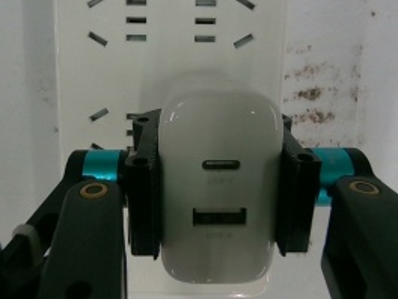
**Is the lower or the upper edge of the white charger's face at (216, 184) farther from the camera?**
Lower

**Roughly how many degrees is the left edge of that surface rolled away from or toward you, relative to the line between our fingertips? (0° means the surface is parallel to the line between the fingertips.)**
0 deg

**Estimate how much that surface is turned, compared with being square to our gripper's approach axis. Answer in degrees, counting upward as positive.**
7

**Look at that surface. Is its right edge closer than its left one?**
No

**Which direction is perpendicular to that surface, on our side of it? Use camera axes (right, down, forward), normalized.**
(0.08, 0.29, -0.95)

